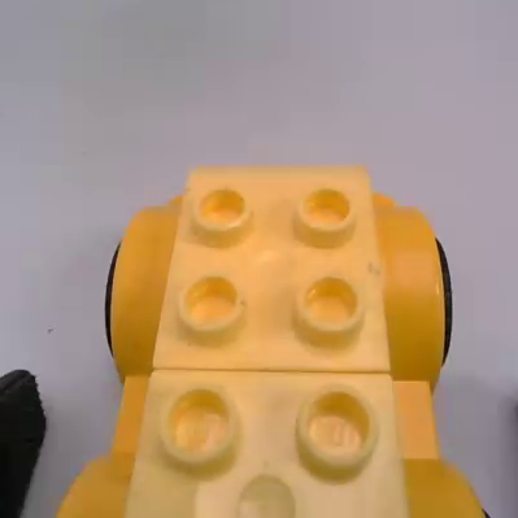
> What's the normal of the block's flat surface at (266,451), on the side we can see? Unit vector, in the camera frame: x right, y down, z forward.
x=-0.08, y=-0.59, z=-0.80
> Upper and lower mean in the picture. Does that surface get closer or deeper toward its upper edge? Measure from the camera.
deeper
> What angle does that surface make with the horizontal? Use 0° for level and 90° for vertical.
4°
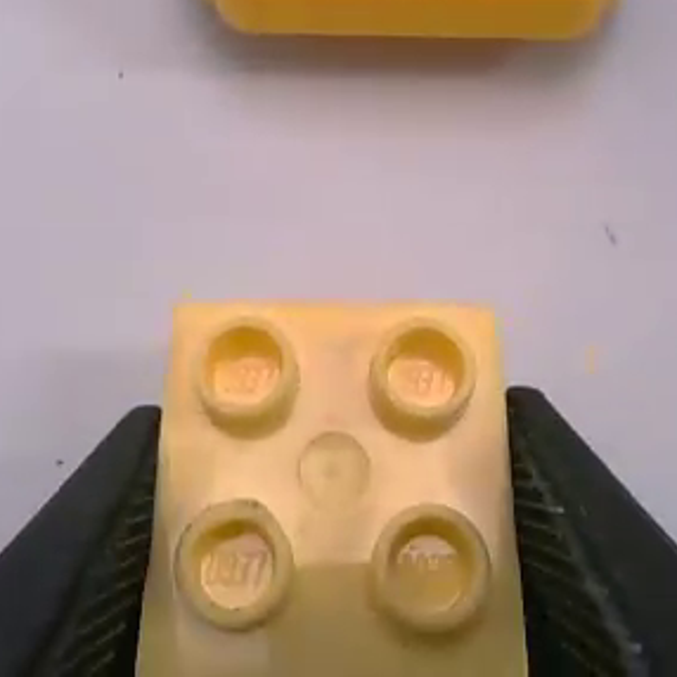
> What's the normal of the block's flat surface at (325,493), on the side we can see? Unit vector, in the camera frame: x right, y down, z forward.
x=-0.02, y=-0.30, z=-0.95
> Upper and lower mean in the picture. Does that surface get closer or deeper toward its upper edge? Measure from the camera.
deeper
